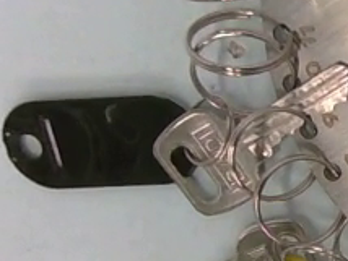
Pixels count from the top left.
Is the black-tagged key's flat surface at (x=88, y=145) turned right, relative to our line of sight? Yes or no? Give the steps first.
Normal (right, down, forward): x=-0.46, y=0.05, z=-0.89
Result: No
